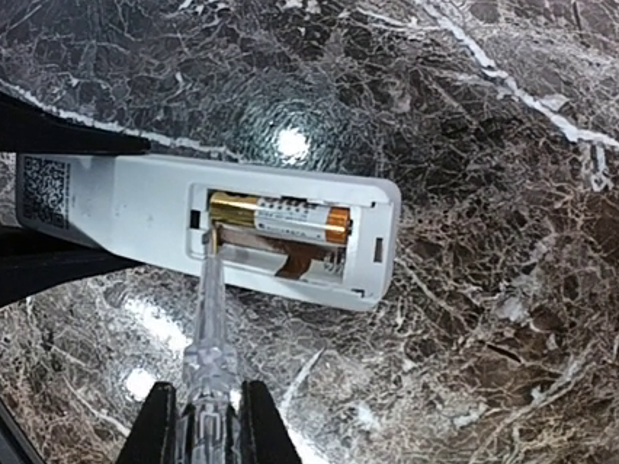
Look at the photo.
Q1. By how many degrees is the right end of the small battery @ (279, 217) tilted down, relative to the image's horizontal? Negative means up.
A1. 8

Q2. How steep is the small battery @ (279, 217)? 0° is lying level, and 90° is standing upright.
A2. 0°

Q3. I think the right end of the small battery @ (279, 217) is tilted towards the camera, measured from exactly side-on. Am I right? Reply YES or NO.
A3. YES

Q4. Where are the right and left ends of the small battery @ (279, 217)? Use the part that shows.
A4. (350, 227) and (208, 206)

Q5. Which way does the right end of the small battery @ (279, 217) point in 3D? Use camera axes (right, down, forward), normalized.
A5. x=0.94, y=0.14, z=-0.32

